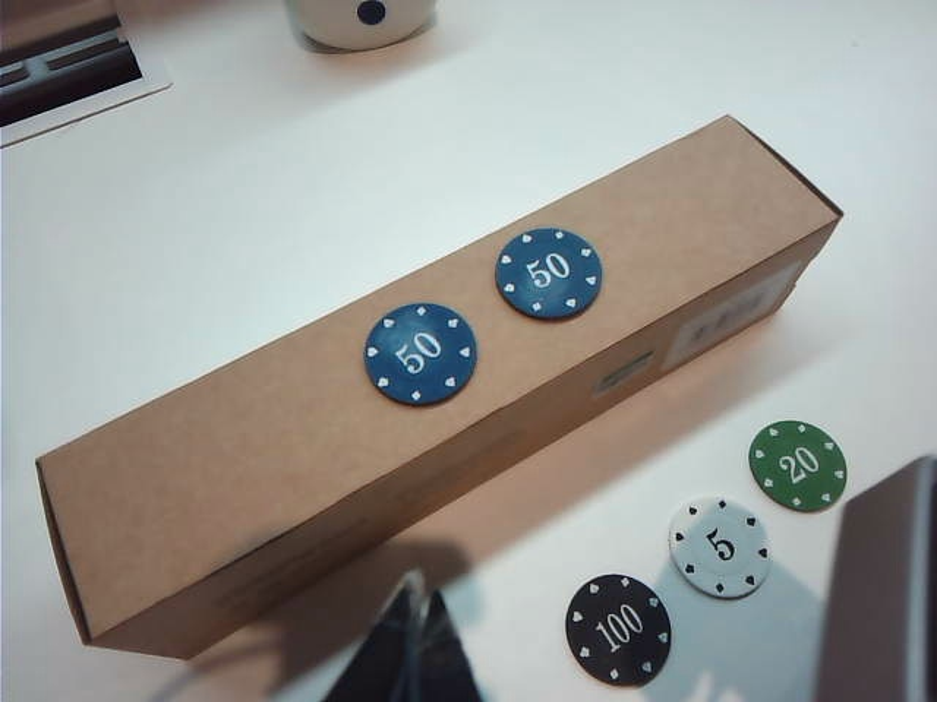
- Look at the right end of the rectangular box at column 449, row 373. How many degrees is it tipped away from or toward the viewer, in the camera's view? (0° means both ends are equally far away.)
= 14° away.
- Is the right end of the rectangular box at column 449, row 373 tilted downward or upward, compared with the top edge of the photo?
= Up.
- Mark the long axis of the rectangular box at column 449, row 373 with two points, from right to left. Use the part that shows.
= column 816, row 168 and column 56, row 592
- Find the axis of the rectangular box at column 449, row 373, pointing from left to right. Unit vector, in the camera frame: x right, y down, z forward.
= (0.86, -0.48, 0.21)
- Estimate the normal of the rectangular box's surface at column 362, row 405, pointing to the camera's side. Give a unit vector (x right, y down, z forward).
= (-0.03, -0.44, -0.90)
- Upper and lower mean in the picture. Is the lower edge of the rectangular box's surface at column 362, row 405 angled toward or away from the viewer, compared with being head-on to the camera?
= Toward.
